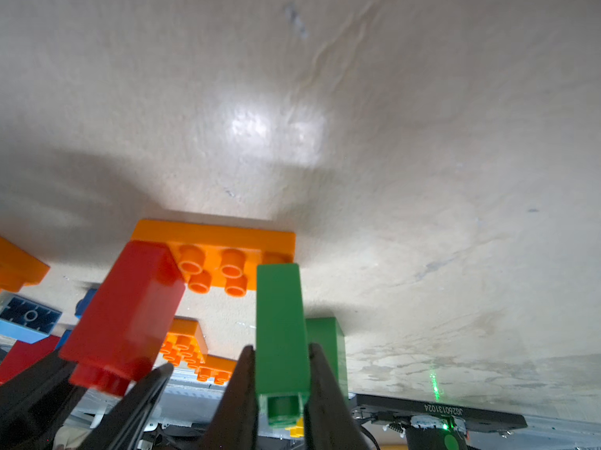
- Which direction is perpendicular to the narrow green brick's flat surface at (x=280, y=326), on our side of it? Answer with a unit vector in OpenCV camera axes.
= [0.08, -0.60, -0.80]
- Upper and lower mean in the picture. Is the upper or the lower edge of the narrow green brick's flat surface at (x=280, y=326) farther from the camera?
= Upper.
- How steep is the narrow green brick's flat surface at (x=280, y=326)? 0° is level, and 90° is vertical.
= 87°.
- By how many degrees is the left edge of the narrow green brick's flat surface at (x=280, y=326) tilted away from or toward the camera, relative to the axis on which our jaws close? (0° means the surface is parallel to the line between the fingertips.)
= Toward by 1°.
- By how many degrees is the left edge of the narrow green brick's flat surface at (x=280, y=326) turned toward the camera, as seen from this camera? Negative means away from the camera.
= 2
